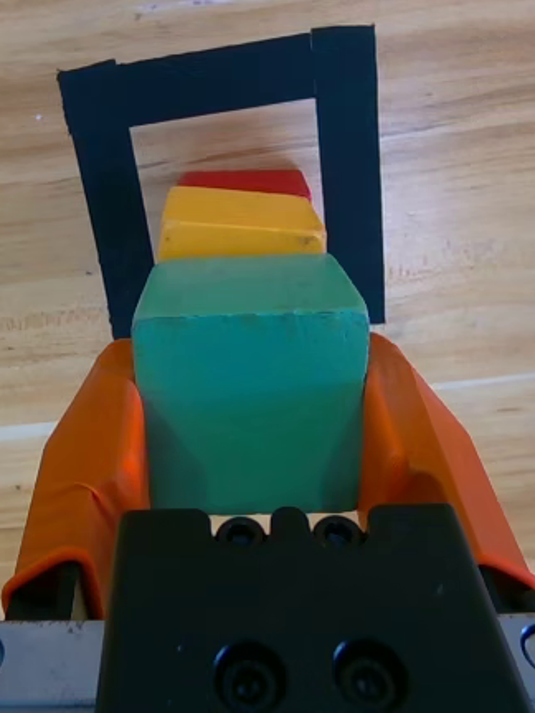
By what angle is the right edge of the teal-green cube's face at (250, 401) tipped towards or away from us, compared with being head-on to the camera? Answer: 2° away
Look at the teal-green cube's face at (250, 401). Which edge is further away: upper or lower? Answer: lower
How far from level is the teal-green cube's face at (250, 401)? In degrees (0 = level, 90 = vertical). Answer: 4°
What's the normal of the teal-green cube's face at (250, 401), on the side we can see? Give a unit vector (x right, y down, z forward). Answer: x=0.05, y=0.38, z=-0.93
